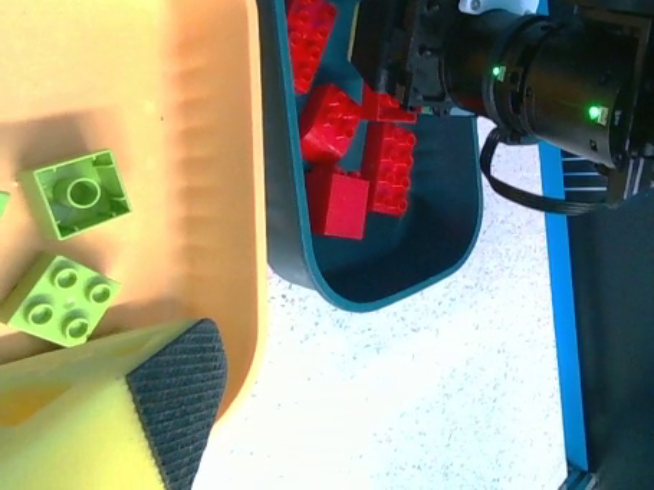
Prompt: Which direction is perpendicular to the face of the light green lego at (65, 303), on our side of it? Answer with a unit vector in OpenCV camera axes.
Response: x=0.62, y=0.11, z=-0.77

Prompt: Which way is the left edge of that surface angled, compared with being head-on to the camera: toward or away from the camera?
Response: toward

